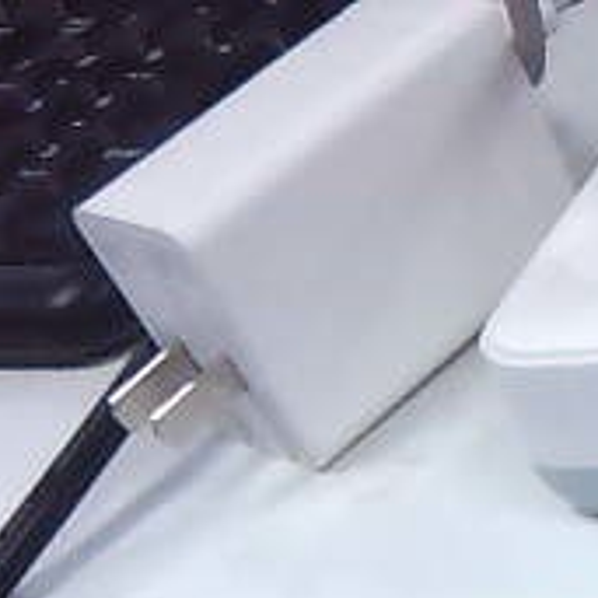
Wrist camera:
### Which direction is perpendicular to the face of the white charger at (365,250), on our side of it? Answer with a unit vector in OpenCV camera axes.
x=0.48, y=0.10, z=-0.87

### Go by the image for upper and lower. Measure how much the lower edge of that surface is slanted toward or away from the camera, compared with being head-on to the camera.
away by 5 deg

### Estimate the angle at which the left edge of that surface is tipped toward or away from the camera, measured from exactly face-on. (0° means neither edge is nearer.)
toward by 31 deg

